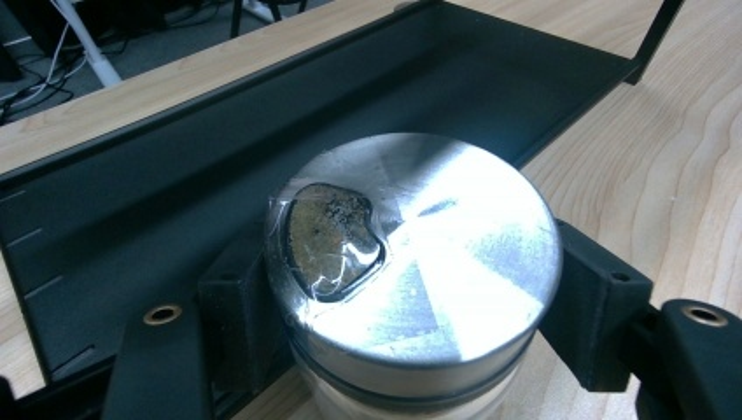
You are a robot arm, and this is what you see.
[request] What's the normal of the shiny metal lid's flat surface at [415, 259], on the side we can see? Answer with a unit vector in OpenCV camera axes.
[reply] (-0.04, -0.60, -0.80)
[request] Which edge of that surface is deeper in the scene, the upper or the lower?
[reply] upper
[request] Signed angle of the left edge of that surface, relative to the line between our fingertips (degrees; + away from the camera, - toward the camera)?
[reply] 2
